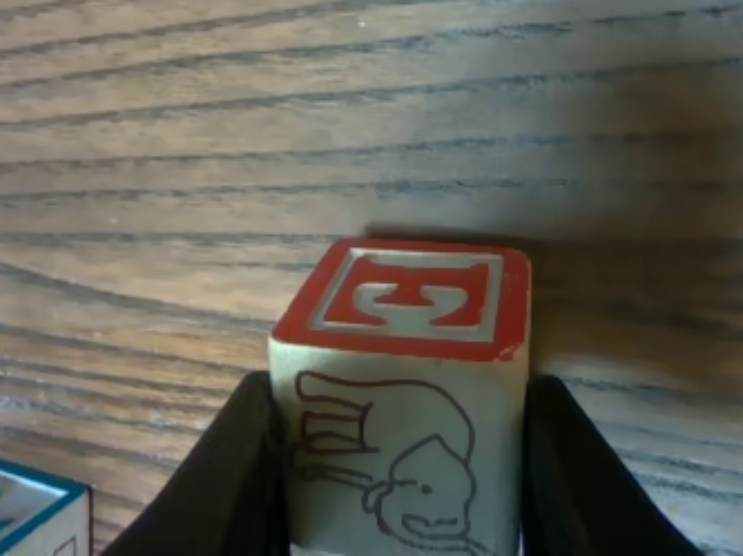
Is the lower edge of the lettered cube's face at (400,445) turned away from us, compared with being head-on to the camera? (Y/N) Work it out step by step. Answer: Normal (right, down, forward): x=-0.19, y=0.36, z=-0.91
Result: Y
